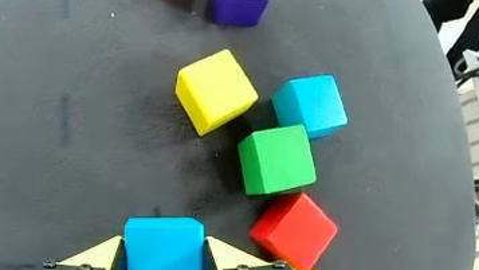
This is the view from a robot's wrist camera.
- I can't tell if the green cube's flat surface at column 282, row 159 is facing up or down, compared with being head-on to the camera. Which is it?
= Up.
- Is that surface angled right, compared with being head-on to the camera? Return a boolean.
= True
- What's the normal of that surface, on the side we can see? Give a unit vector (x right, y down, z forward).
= x=0.27, y=-0.22, z=-0.94
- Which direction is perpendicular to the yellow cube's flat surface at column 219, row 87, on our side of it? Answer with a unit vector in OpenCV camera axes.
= x=0.28, y=-0.23, z=-0.93
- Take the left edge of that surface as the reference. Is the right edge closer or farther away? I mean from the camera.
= Farther away.
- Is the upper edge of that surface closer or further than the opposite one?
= Further.
